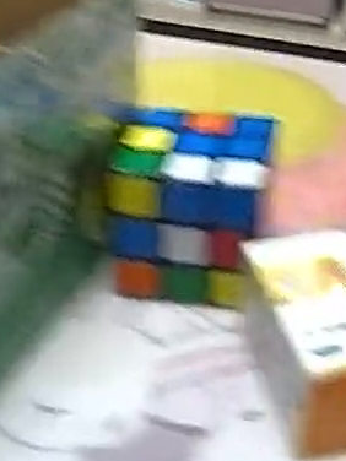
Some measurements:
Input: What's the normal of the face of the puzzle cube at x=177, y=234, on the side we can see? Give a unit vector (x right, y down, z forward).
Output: (-0.20, 0.55, -0.81)
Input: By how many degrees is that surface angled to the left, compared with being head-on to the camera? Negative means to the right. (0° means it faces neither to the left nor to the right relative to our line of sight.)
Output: 14
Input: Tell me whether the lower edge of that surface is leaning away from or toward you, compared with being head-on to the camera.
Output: Away from me
